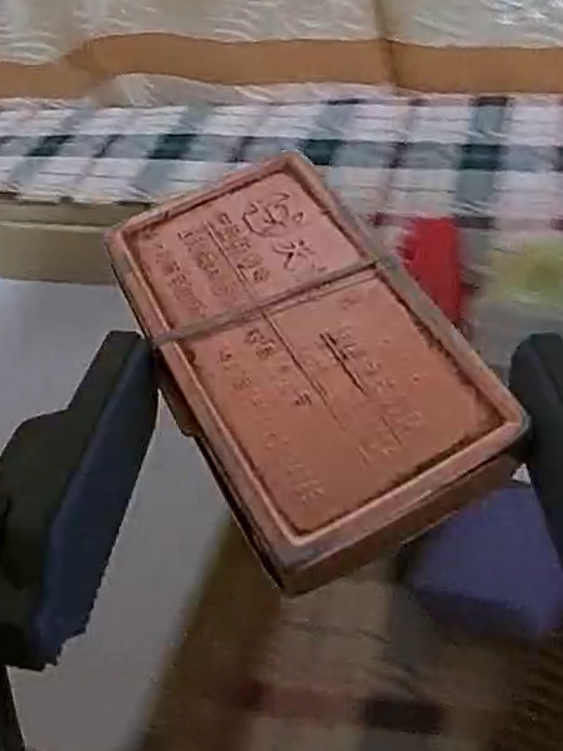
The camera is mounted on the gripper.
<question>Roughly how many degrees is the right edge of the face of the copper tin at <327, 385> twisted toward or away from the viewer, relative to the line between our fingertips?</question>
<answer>4 deg toward</answer>
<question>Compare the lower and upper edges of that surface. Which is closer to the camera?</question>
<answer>Lower</answer>
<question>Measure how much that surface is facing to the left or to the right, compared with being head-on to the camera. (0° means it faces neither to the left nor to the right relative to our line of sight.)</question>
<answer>4 deg left</answer>
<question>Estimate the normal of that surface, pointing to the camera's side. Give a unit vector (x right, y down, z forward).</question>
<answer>x=-0.11, y=-0.52, z=-0.85</answer>
